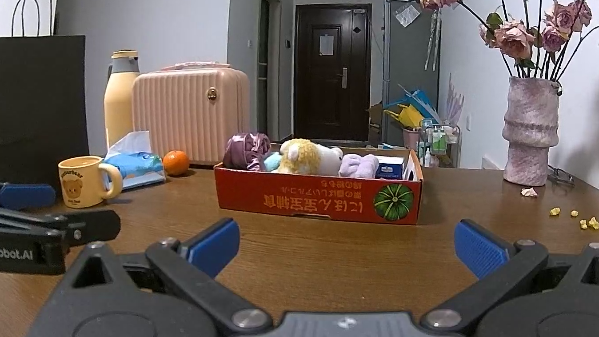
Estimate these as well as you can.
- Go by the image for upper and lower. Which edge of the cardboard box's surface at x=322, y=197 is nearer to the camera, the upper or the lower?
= upper
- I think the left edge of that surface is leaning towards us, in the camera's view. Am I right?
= no
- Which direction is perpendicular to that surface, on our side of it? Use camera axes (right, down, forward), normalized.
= (-0.26, 0.31, -0.92)
